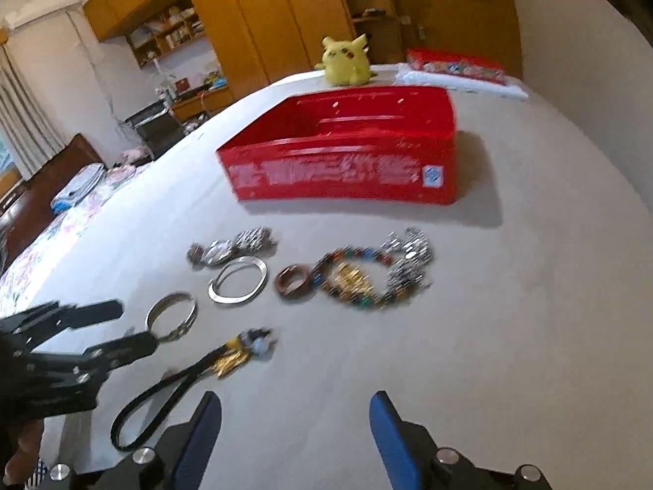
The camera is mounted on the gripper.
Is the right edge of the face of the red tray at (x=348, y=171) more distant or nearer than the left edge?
Nearer
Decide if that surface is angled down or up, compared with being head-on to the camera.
Down
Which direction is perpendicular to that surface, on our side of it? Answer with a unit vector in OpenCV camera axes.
[-0.31, 0.63, -0.71]
